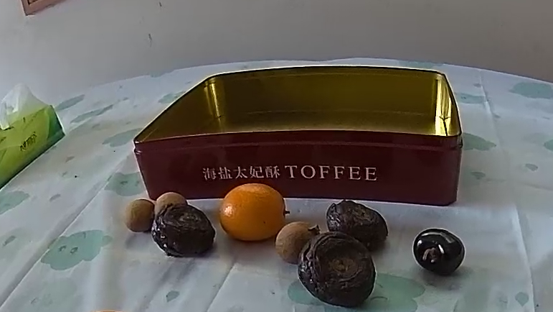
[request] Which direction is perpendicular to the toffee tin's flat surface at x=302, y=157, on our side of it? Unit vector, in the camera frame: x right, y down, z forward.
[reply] (-0.24, 0.40, -0.88)
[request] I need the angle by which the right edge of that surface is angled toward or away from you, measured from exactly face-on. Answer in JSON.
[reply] {"direction": "toward", "degrees": 13}
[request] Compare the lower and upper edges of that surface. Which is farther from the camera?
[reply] The lower edge
